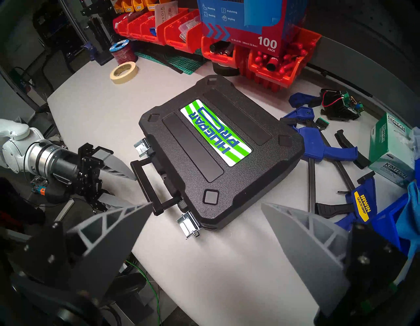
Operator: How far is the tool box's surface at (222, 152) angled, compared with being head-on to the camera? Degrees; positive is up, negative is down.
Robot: 29
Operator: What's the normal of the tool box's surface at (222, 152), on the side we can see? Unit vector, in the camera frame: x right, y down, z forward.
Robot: x=-0.13, y=-0.42, z=-0.90
